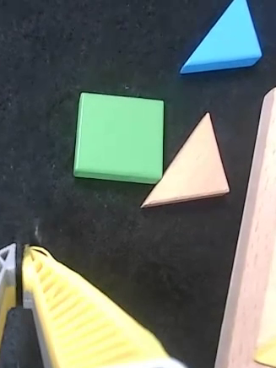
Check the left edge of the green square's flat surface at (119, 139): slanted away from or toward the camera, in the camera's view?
Toward.
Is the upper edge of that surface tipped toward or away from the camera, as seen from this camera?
Away.
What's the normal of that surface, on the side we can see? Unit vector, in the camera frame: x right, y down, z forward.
x=0.25, y=-0.25, z=-0.94
